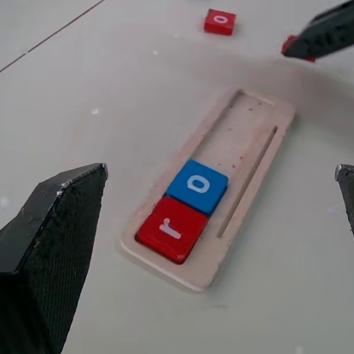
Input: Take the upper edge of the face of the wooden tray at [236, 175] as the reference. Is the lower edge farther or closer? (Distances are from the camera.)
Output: closer
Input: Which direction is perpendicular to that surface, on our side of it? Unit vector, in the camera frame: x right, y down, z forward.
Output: (0.01, -0.59, -0.81)
